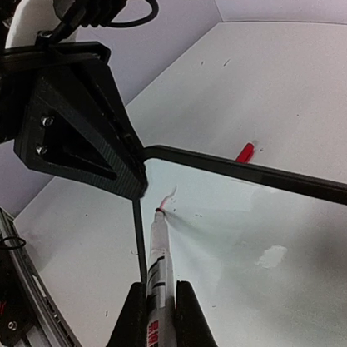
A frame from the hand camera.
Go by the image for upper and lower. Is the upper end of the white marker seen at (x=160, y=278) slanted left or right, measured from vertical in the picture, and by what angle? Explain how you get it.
Ends: upper (x=160, y=209); lower (x=161, y=346)
Result: 1° left
